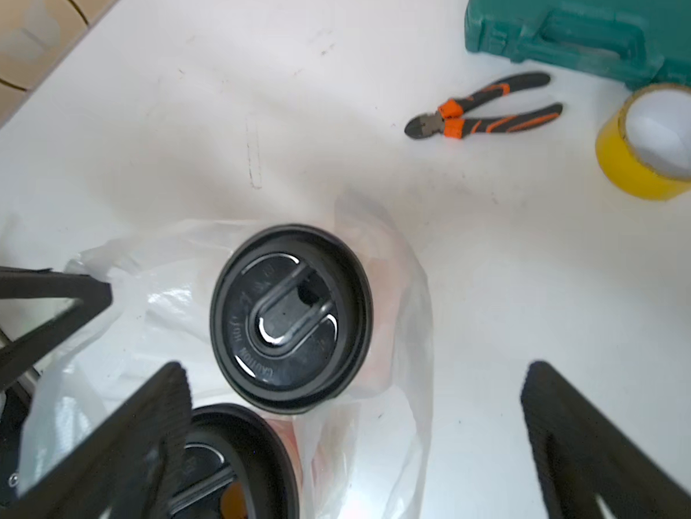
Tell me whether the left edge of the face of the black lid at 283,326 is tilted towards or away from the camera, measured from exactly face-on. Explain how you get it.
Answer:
Normal (right, down, forward): x=-0.17, y=-0.09, z=-0.98
Result: away from the camera
